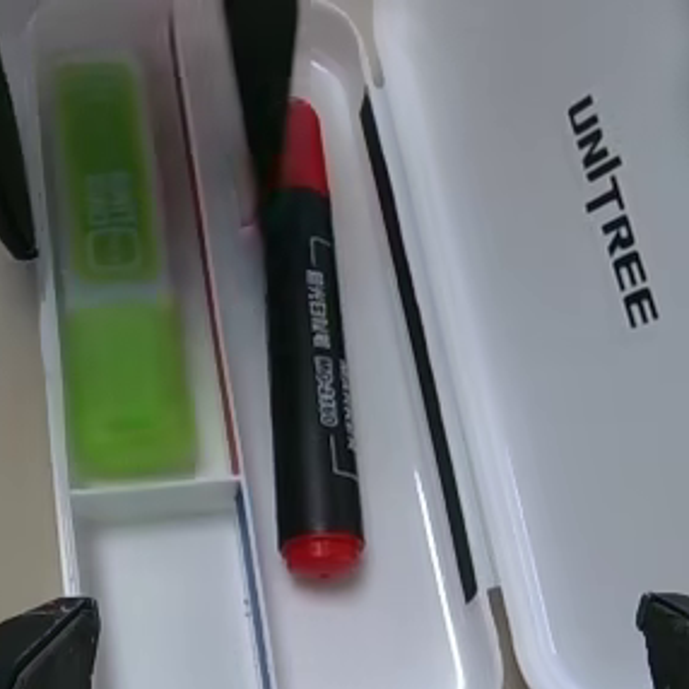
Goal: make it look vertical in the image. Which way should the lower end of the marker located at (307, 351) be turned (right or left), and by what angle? Turn it 3 degrees left
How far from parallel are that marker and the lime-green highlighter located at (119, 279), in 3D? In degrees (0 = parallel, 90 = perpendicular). 6 degrees
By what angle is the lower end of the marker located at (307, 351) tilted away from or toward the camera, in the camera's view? 34 degrees toward the camera
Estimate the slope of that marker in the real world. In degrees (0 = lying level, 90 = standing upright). 1 degree
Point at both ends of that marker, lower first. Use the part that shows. (321, 579) and (292, 100)
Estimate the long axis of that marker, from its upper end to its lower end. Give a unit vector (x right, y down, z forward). [0.07, 0.84, -0.53]
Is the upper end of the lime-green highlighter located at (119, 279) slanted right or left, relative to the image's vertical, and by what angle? 6 degrees left
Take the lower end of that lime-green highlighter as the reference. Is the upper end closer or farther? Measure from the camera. Farther
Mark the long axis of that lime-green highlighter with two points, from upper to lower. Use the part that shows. (97, 57) and (139, 477)
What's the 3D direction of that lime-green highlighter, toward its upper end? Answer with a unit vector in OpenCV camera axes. [-0.16, -0.86, 0.49]
